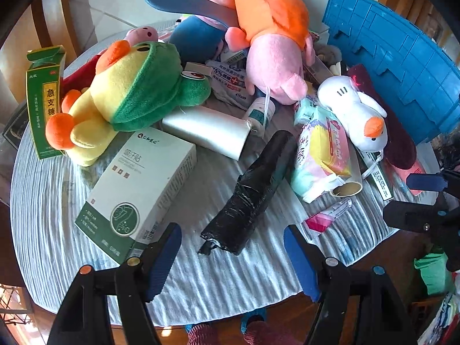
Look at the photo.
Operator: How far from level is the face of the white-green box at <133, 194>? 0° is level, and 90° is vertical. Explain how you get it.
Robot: Normal (right, down, forward): [0.11, -0.45, -0.88]
Up: [0.10, -0.41, -0.90]
Result: 3 degrees
